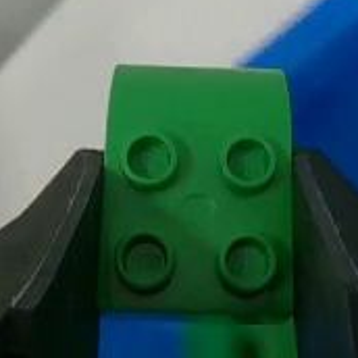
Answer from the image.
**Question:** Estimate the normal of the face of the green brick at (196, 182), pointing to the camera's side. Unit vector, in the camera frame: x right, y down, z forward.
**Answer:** [0.02, -0.39, -0.92]

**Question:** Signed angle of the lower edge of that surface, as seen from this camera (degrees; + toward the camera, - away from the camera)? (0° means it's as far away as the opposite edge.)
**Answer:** 23

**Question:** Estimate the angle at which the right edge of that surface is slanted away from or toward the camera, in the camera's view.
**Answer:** 2° away.

